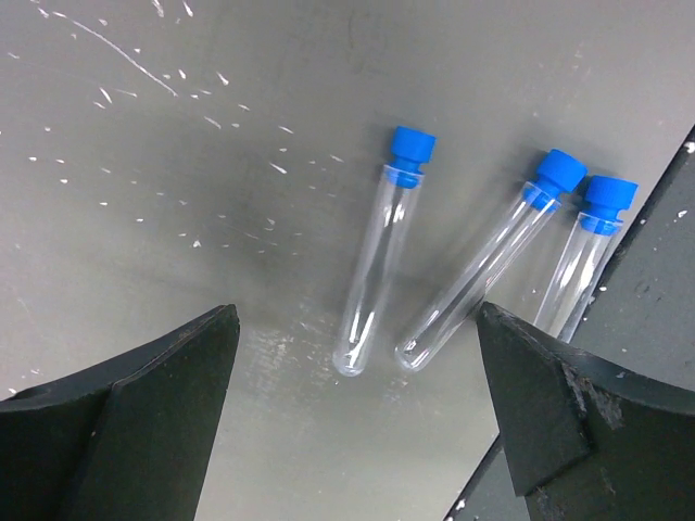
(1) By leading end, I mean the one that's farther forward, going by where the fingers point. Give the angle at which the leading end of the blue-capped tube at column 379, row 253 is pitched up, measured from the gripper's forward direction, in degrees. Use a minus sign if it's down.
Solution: 60
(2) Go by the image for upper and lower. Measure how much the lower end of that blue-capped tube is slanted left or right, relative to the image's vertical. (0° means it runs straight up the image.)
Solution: 16 degrees left
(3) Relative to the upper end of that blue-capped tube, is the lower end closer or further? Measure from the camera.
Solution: further
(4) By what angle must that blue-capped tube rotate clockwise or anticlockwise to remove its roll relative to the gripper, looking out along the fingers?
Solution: turn it 17 degrees anticlockwise
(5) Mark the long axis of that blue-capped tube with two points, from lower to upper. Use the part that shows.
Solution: column 344, row 374 and column 415, row 130
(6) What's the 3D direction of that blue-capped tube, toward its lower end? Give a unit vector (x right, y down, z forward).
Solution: (-0.24, 0.91, 0.34)
